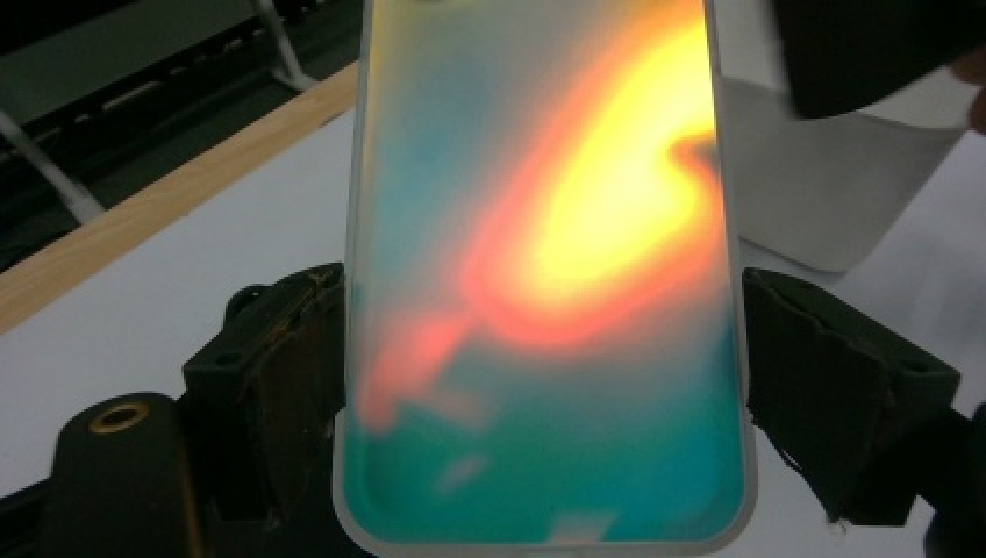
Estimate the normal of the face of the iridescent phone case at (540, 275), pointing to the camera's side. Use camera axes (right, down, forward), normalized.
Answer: x=-0.01, y=-0.20, z=-0.98
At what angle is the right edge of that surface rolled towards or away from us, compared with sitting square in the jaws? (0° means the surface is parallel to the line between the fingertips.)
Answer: 0 degrees
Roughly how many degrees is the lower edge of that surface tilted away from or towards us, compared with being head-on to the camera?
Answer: towards us by 12 degrees
